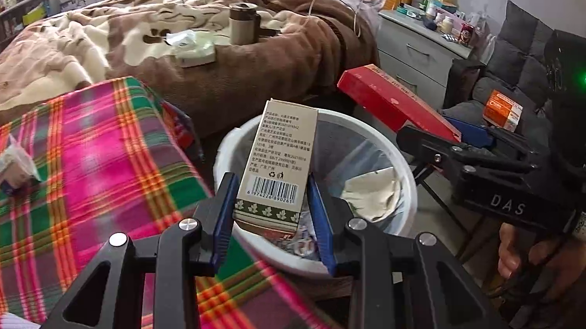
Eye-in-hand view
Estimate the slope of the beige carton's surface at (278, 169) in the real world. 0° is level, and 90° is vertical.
19 degrees
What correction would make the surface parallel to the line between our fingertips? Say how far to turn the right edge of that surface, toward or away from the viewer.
0 degrees
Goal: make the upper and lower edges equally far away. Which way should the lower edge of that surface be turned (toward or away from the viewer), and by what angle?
turn it away from the viewer by 22 degrees
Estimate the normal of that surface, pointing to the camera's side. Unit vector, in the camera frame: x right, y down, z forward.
[0.08, -0.39, -0.92]
